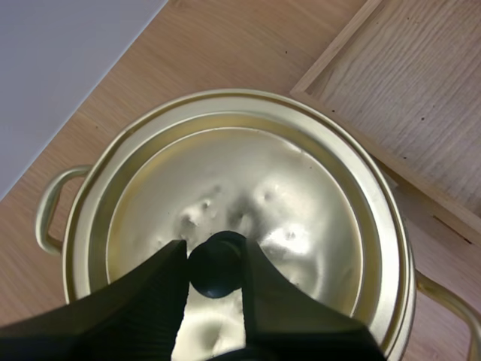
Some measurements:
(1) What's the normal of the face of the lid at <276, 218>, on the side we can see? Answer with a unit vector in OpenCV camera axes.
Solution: (-0.14, -0.10, -0.98)
